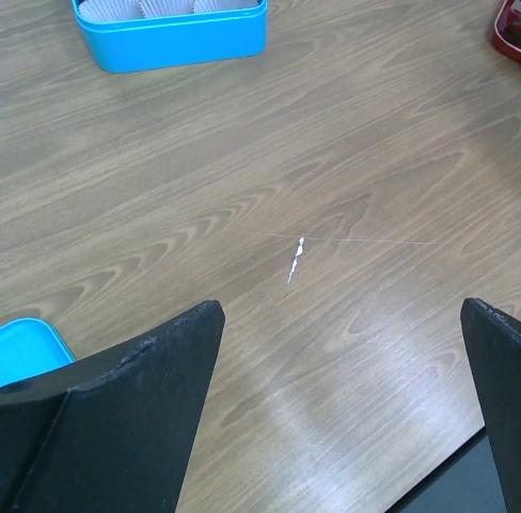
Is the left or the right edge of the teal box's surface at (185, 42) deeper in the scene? right
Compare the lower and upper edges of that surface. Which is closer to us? upper
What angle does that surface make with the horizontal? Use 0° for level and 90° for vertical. 88 deg
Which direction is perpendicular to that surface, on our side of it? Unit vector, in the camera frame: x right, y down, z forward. (0.30, 0.91, -0.29)
